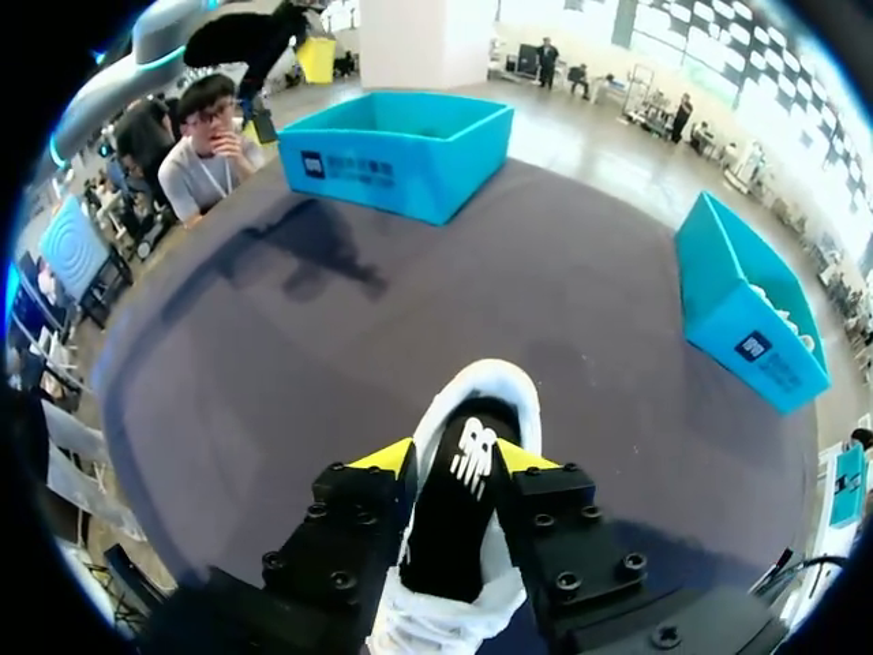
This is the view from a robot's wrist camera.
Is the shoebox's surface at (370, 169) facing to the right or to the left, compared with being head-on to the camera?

To the left.

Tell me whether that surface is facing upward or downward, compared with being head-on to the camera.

Downward.

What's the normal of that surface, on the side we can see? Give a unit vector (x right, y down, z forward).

x=-0.46, y=0.75, z=-0.48

